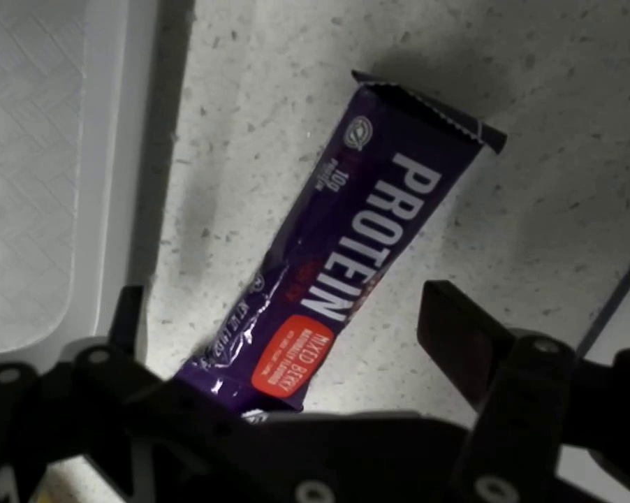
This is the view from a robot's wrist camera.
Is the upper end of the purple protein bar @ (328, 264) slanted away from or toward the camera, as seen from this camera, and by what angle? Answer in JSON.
{"direction": "toward", "degrees": 20}
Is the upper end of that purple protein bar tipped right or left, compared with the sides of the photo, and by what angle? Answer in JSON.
{"direction": "right", "degrees": 34}
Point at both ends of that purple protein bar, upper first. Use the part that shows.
(439, 100) and (226, 415)
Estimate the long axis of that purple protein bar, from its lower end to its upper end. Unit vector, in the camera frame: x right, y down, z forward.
[0.51, -0.81, -0.30]
